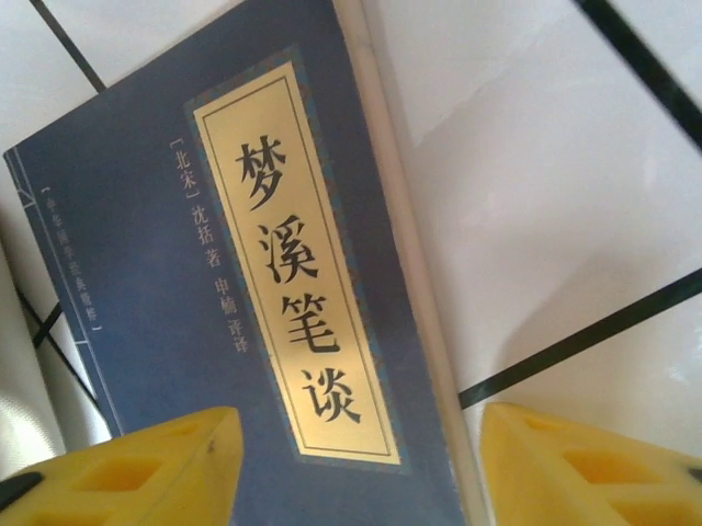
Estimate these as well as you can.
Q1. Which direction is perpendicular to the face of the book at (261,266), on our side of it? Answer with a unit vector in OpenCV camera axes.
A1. (-0.42, 0.23, -0.87)

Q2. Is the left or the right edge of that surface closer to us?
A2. right

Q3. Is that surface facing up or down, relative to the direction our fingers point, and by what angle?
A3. 11° up

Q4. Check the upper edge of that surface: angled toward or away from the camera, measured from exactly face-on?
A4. toward

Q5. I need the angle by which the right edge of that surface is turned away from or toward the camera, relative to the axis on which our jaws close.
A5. 25° toward

